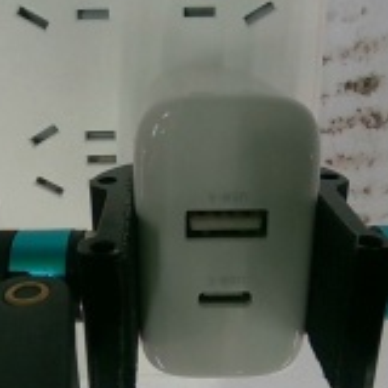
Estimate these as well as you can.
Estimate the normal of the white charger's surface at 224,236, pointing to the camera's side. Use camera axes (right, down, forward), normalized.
(0.07, 0.24, -0.97)
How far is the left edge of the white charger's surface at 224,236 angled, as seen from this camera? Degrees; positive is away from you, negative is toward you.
-8
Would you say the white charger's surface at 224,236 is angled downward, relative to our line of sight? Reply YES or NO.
YES
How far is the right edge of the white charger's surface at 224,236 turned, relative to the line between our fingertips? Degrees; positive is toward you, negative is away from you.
-1
